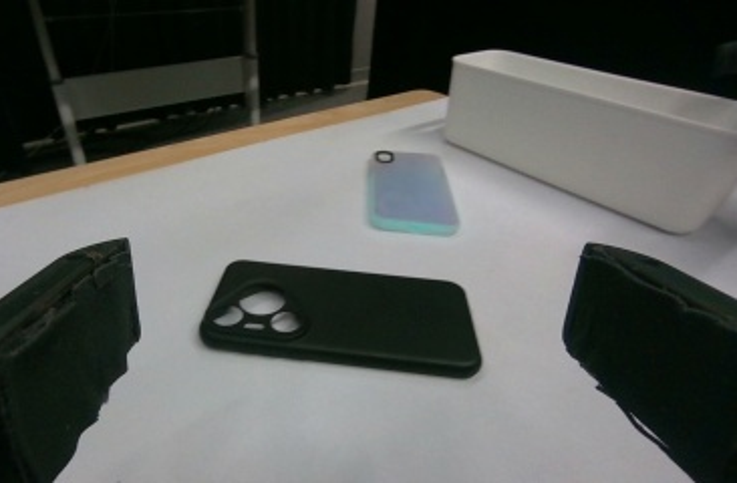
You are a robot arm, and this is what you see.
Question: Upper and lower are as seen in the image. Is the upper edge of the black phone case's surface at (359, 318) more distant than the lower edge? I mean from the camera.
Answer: yes

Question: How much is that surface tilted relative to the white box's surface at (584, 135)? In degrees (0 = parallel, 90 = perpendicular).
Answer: 87 deg

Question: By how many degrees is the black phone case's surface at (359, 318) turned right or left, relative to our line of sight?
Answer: 9 deg right

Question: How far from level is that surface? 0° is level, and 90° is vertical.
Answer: 0 deg

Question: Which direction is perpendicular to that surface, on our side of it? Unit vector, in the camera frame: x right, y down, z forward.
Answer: [0.11, -0.81, -0.57]

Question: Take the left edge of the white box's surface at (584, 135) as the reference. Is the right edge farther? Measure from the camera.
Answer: no

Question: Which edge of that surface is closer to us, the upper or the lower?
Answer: the upper edge

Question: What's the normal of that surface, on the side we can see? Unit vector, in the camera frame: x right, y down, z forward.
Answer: [-0.71, 0.38, -0.59]

